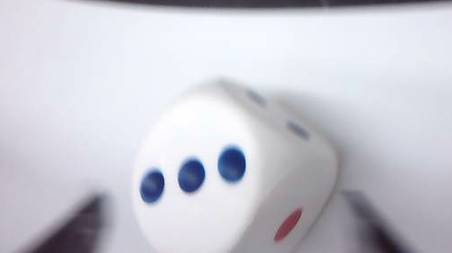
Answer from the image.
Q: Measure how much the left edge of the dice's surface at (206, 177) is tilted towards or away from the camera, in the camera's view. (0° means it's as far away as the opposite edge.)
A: Away by 38 degrees.
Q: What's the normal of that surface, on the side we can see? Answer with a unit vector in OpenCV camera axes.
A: x=-0.58, y=-0.14, z=-0.81
